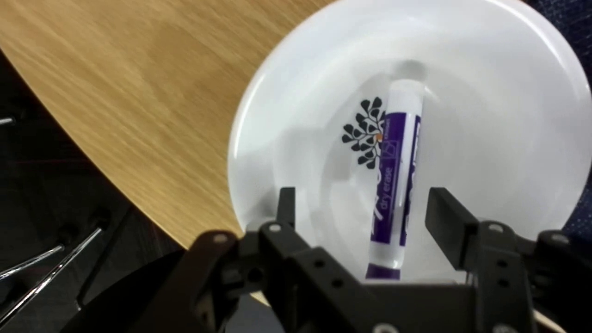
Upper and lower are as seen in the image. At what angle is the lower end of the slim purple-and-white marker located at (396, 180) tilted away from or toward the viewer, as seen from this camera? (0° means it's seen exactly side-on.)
Toward the viewer by 7 degrees.
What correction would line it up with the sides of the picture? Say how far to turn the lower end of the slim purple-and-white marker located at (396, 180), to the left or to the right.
Turn it to the right by 7 degrees.
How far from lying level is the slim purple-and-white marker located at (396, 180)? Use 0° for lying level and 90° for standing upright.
28 degrees.
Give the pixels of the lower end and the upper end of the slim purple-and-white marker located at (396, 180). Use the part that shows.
(384, 281) and (408, 80)
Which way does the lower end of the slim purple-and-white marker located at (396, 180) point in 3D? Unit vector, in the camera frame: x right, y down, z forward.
[-0.15, 0.98, -0.11]
